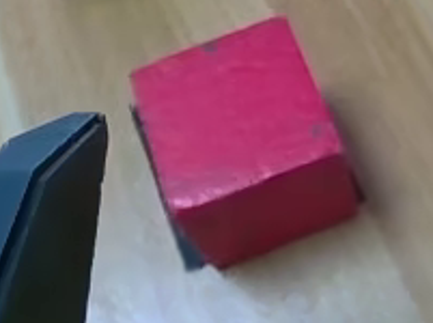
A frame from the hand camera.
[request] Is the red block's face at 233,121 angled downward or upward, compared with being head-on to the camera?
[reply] up
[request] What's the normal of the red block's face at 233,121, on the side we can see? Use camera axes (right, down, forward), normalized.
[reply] x=-0.22, y=-0.41, z=-0.88
